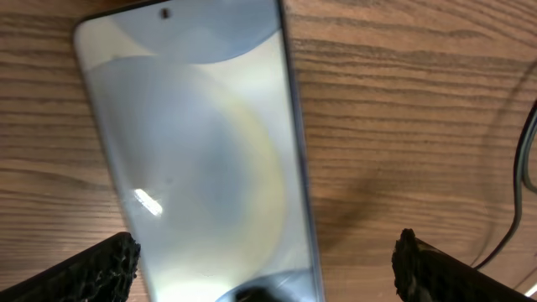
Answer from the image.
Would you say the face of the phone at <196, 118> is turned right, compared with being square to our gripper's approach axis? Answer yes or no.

Yes.

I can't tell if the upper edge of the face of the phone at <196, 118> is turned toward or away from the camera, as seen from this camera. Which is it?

Toward.

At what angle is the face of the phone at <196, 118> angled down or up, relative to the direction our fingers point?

4° down.

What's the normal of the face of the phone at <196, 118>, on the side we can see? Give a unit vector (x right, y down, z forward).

x=0.25, y=0.49, z=-0.83

